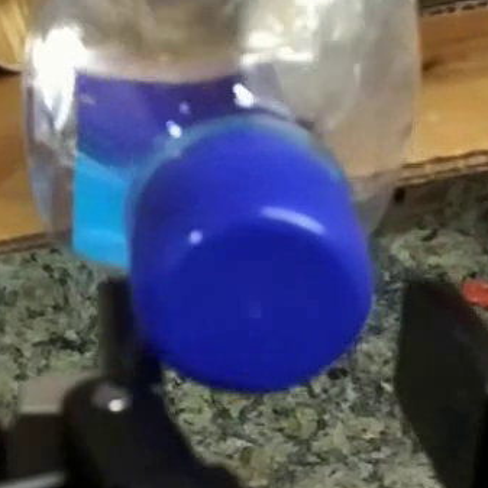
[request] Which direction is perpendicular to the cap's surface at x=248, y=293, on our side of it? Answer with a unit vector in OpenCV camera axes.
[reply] x=0.10, y=0.42, z=-0.90
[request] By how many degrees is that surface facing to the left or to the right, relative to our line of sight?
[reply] right by 7 degrees
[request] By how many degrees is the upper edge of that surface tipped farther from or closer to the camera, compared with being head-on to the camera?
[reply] closer by 28 degrees
